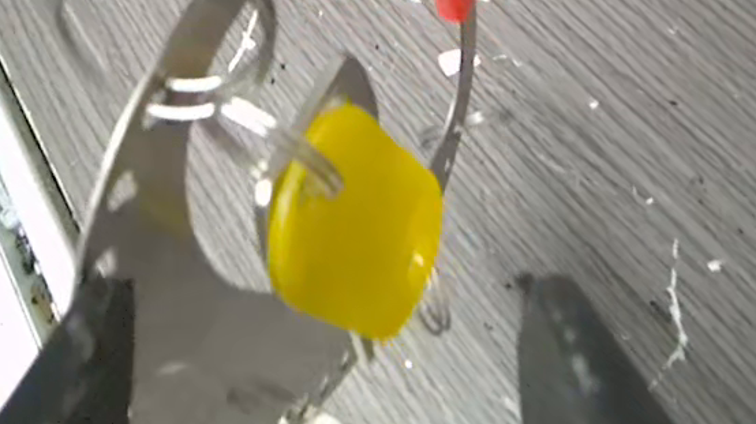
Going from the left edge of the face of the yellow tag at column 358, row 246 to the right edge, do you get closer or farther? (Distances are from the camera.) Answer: Farther.
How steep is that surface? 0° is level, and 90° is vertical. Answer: 69 degrees.
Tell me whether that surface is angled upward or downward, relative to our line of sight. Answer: Down.
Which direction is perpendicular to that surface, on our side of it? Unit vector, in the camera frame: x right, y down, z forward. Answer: x=0.65, y=0.35, z=-0.67
